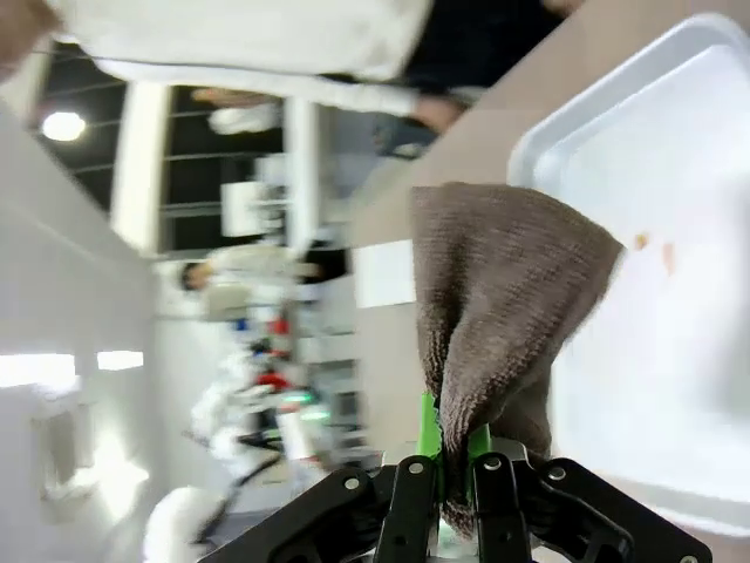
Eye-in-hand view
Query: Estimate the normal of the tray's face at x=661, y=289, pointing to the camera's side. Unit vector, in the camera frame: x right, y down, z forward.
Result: x=-0.95, y=0.04, z=-0.32
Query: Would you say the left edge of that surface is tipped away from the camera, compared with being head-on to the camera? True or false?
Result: true
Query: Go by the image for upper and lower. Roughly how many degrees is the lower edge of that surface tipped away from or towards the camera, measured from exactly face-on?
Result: away from the camera by 3°
